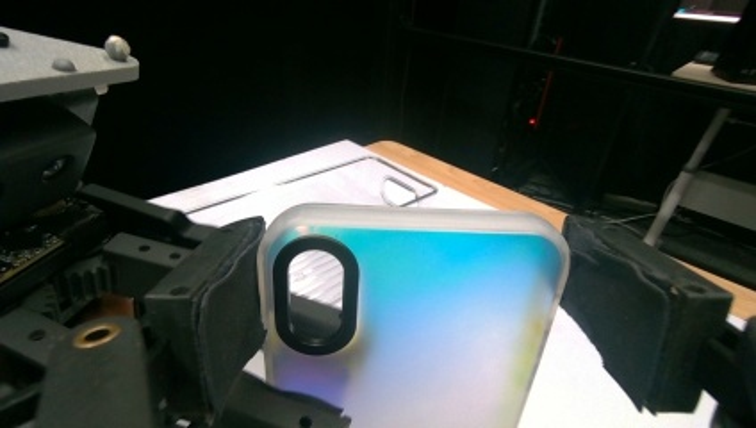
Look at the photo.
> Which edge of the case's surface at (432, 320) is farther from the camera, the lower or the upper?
the lower edge
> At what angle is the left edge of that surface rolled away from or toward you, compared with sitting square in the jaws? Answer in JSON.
{"direction": "toward", "degrees": 1}
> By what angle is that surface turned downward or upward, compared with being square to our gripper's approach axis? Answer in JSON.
{"direction": "down", "degrees": 1}
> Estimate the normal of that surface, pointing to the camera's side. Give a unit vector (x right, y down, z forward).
(0.02, 0.33, -0.94)
